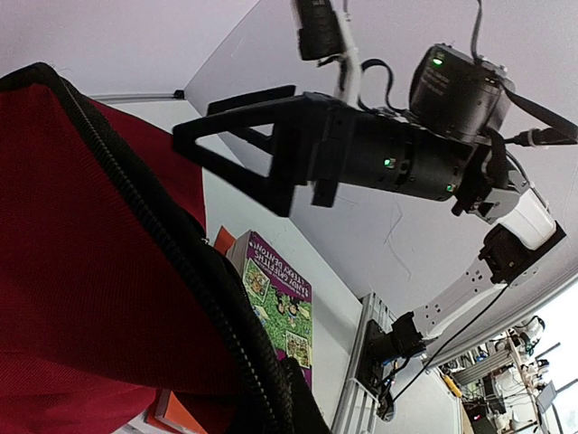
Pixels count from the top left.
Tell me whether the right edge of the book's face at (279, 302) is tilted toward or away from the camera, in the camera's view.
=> away
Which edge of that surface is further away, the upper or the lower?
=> upper
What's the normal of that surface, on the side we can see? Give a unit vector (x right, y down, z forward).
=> (0.78, -0.48, -0.41)
